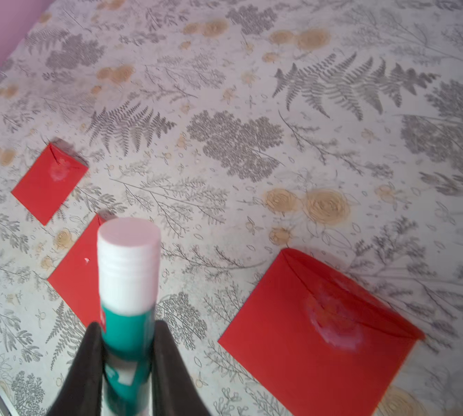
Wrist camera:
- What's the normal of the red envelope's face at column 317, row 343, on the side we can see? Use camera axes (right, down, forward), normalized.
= x=0.05, y=-0.38, z=-0.92
